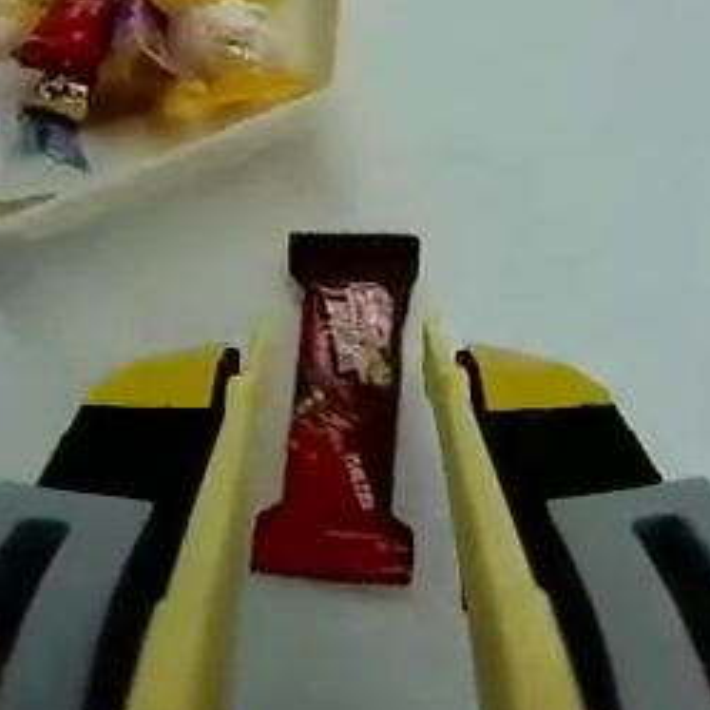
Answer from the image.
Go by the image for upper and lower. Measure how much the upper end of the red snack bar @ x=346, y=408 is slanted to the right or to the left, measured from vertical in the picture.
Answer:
5° right
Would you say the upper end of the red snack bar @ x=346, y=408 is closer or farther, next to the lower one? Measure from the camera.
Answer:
Farther
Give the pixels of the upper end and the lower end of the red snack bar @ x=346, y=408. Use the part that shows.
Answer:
x=360, y=232 and x=331, y=580
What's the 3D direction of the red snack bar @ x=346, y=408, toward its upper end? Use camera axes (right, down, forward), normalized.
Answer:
[0.07, -0.94, 0.32]
